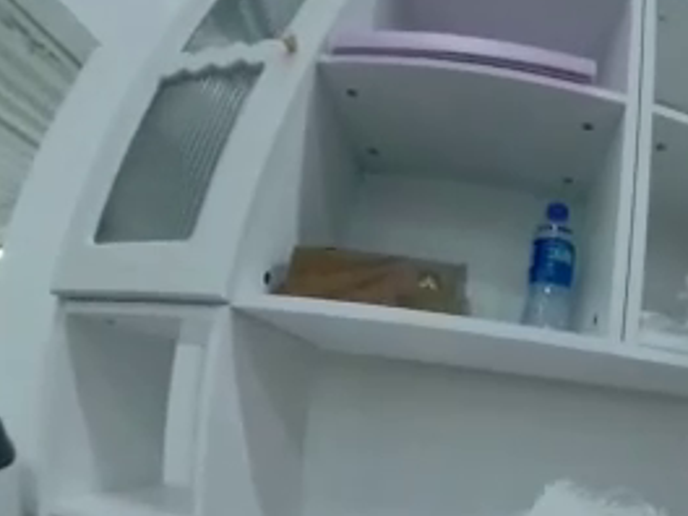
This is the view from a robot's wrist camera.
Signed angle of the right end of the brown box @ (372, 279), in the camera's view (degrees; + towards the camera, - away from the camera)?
17
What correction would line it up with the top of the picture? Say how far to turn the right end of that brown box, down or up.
Turn it up by 8 degrees.
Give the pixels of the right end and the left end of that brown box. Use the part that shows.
(469, 294) and (267, 266)
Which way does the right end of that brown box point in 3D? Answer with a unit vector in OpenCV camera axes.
x=0.93, y=0.12, z=-0.35
